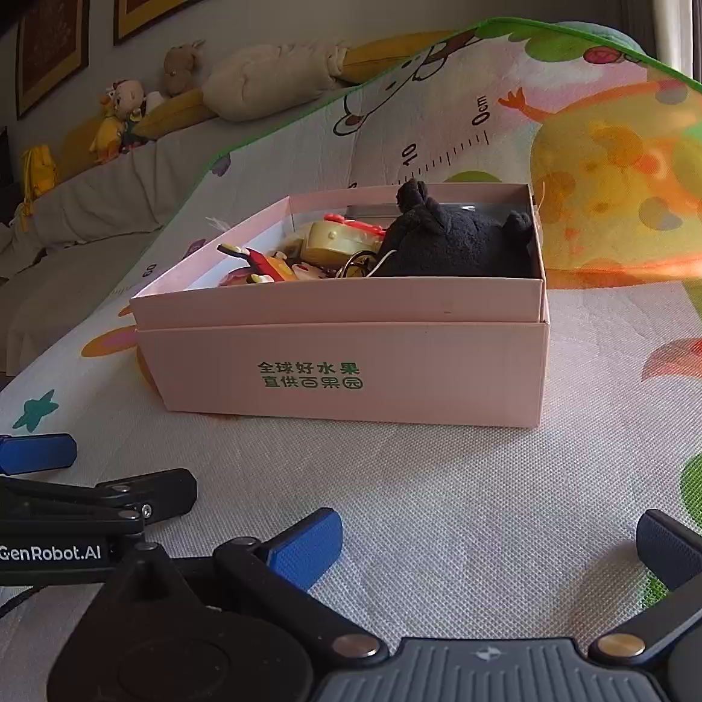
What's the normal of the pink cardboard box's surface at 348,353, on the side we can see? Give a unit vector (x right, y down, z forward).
(-0.30, 0.47, -0.83)

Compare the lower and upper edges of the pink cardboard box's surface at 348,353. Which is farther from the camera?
the lower edge

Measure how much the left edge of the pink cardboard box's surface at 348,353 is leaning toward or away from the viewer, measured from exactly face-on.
20° away from the viewer

